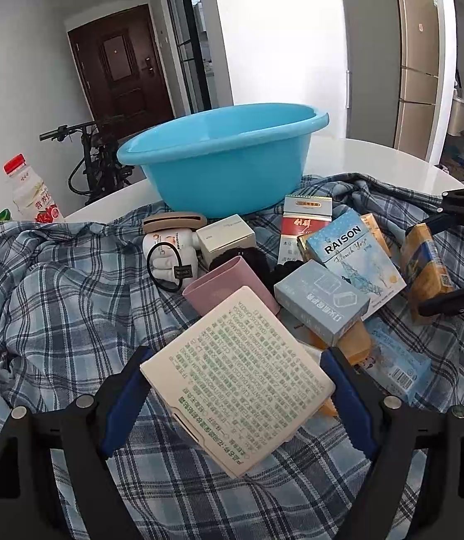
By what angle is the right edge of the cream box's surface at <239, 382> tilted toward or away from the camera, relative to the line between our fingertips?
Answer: Away by 6 degrees
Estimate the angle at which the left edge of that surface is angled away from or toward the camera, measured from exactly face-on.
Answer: Toward by 7 degrees
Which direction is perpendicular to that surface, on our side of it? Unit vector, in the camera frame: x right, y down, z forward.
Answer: x=0.09, y=-0.37, z=-0.92
